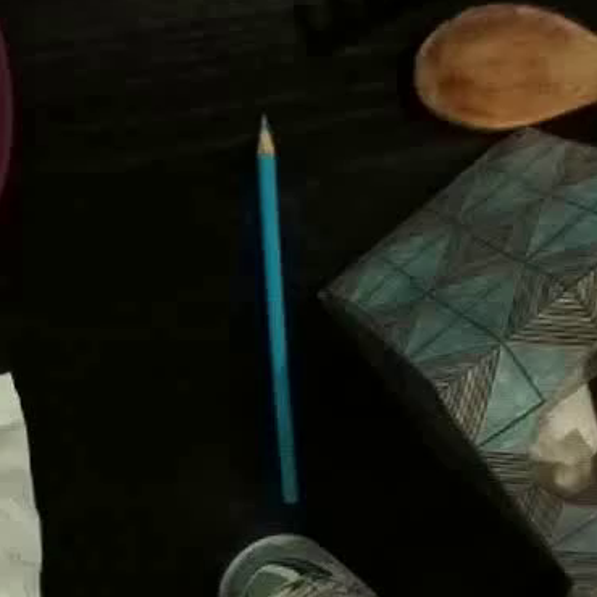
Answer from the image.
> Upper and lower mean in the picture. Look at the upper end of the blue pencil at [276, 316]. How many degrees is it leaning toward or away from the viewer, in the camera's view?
17 deg toward the viewer
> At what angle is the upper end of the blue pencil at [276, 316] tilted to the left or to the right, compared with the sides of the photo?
4 deg to the left
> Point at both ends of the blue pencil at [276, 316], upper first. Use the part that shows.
[262, 117] and [289, 504]
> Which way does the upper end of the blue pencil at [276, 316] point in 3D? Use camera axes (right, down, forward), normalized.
[-0.08, -0.96, -0.27]
